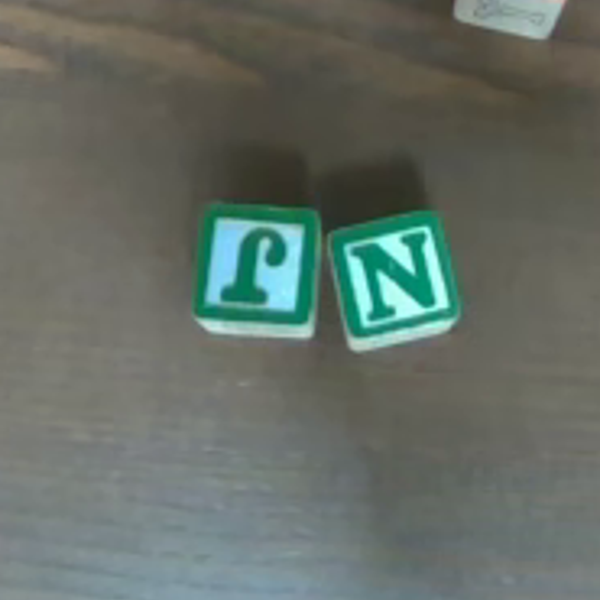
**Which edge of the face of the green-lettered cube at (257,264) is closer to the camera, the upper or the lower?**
Lower

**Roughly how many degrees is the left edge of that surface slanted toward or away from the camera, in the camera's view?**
Away by 5 degrees

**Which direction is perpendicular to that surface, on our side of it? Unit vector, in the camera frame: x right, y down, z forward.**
(-0.05, -0.14, -0.99)

